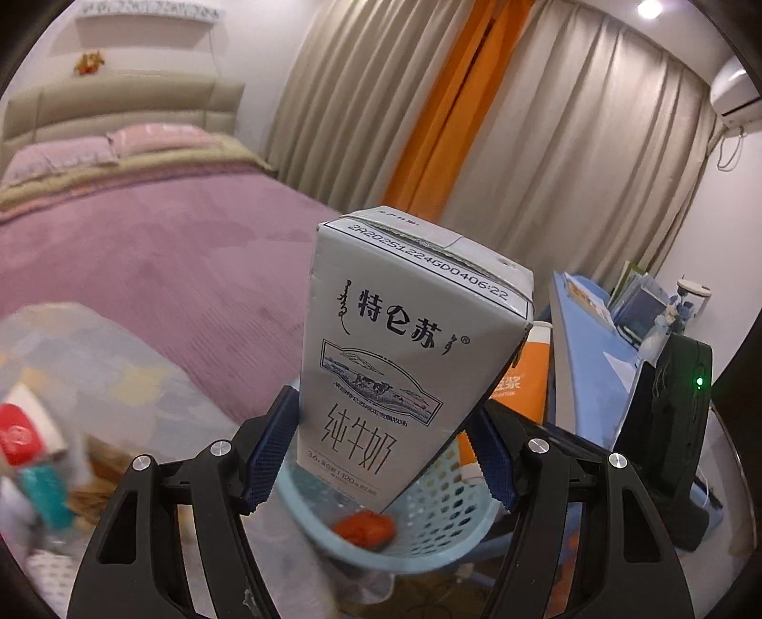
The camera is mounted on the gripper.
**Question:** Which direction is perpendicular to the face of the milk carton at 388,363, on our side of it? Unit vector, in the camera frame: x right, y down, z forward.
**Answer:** (-0.40, 0.38, -0.83)

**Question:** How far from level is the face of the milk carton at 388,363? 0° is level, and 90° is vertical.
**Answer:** 89 degrees

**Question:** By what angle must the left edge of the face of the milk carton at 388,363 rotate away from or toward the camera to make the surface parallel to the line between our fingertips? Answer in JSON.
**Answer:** {"turn": "toward", "degrees": 24}

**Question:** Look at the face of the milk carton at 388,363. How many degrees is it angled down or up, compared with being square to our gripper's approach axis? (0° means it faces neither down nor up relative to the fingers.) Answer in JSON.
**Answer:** {"direction": "down", "degrees": 11}

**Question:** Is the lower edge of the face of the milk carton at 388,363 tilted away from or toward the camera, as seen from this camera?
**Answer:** away

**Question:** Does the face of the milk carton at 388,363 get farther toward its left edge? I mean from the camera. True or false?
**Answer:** true

